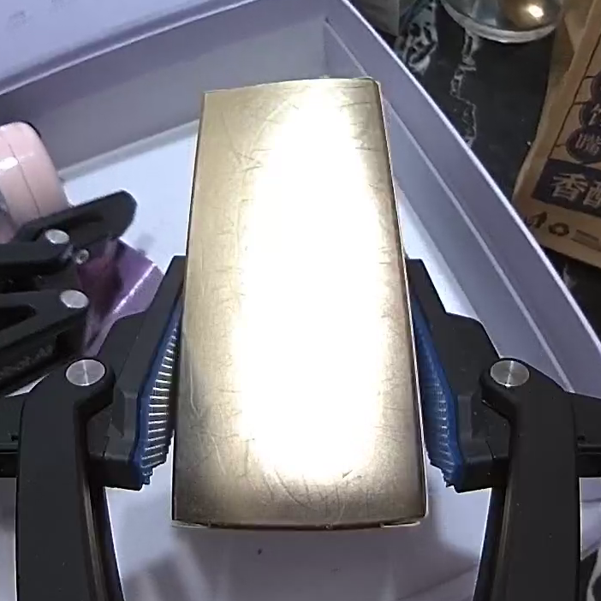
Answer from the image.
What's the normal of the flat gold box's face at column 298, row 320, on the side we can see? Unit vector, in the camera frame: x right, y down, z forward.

x=-0.11, y=-0.33, z=-0.94

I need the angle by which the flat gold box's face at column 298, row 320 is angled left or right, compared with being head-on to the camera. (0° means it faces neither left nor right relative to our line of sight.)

7 degrees left.

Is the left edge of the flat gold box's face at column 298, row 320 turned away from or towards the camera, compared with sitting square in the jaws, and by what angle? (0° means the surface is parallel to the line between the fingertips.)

7 degrees away from the camera.

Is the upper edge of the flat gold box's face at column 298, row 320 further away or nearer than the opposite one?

Further away.

